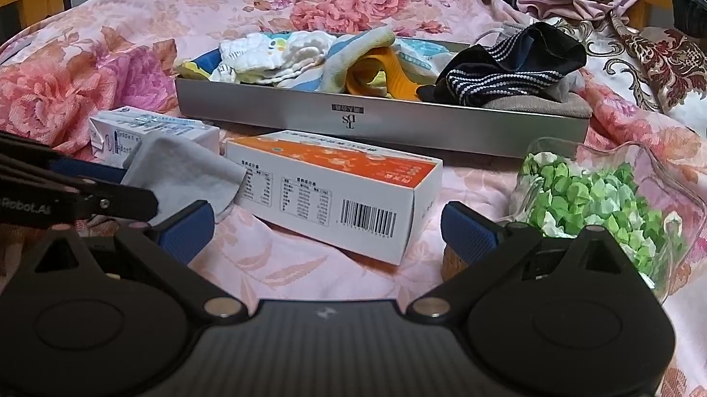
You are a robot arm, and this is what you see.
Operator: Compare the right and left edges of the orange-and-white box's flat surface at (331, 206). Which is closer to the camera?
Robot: right
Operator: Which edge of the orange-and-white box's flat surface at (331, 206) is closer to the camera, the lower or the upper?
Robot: upper
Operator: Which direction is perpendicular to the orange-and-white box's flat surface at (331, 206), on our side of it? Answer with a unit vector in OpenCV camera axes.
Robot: (-0.40, 0.25, -0.88)
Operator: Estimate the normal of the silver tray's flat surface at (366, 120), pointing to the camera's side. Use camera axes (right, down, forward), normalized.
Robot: (-0.26, 0.65, -0.71)
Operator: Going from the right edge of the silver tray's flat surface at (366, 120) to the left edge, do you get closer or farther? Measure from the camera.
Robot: farther
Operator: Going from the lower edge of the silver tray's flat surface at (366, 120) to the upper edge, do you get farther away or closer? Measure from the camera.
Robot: closer
